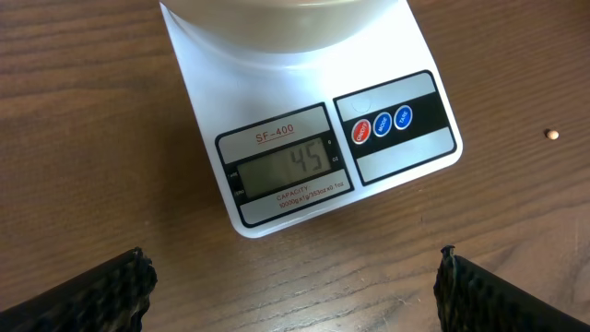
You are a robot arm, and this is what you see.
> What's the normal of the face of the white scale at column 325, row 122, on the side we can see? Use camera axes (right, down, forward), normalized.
(0.12, -0.04, -0.99)
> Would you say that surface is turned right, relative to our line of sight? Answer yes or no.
yes
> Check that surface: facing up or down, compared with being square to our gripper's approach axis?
up
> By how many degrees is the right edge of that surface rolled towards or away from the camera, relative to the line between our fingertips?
8 deg away
